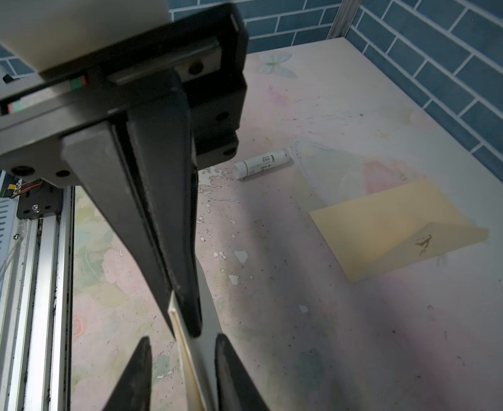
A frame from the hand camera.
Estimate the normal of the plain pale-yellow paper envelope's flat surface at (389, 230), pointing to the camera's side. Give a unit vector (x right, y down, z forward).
[0.20, -0.54, -0.82]
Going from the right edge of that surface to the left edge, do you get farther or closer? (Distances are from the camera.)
closer
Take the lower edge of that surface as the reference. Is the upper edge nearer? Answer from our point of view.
no
